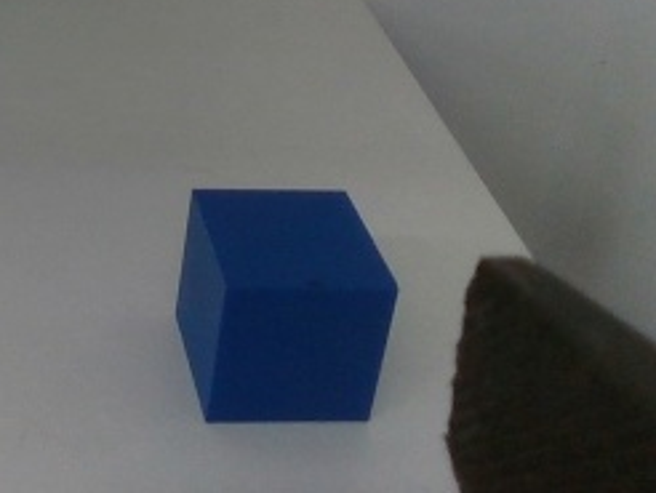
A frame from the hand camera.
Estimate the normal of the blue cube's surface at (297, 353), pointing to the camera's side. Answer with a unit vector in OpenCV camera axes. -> x=0.24, y=0.62, z=-0.74
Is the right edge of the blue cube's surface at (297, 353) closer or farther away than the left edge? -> Farther away
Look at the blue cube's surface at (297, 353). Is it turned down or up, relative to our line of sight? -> Down
